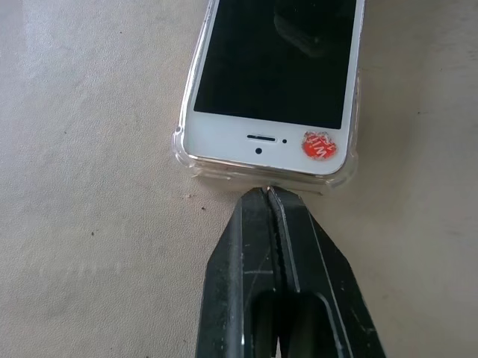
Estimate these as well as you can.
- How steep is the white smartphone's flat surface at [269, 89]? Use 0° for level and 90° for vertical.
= 3°
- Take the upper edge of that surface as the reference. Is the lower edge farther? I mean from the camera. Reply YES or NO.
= NO
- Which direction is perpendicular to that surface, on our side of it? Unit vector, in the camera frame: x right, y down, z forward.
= [-0.08, -0.24, -0.97]
